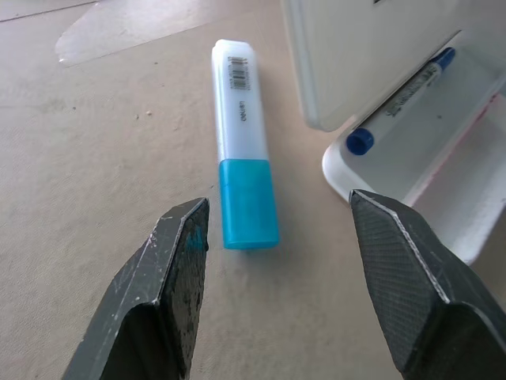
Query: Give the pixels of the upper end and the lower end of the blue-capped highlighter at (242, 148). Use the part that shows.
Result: (230, 39) and (253, 249)
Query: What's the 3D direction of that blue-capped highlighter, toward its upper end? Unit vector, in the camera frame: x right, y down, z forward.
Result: [-0.10, -0.89, 0.45]
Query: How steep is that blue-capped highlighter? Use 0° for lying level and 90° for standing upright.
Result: 2 degrees
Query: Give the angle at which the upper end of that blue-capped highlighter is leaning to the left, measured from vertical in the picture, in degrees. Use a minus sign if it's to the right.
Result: 6
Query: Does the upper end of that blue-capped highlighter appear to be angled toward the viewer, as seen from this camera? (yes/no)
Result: No
